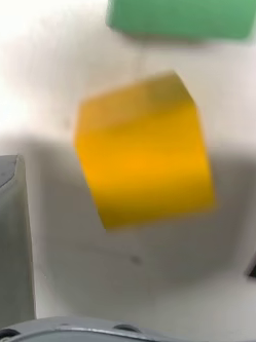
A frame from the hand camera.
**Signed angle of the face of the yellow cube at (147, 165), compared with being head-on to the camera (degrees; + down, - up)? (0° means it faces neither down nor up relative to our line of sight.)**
27

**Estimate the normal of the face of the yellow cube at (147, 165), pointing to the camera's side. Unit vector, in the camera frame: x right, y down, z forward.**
[0.05, 0.46, -0.89]

